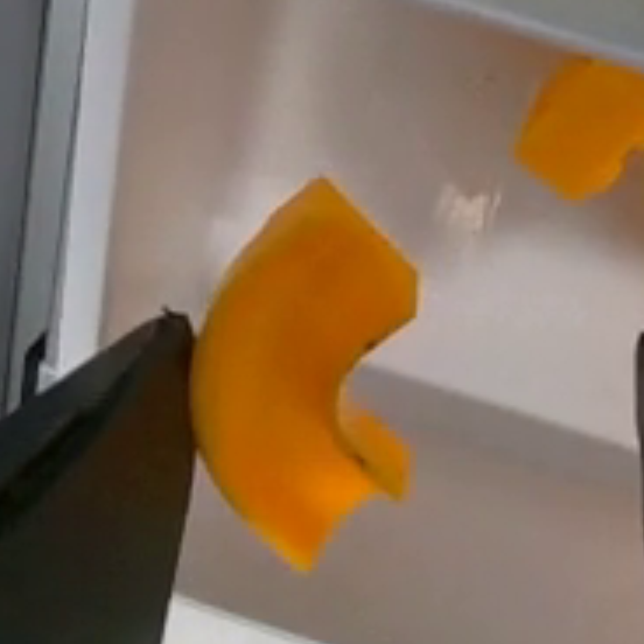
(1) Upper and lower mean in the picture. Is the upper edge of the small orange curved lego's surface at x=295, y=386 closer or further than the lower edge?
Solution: closer
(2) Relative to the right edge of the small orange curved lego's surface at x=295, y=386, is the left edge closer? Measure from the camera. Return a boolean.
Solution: true
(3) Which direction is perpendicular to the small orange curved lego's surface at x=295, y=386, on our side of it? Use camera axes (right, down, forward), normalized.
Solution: [0.18, 0.26, -0.95]
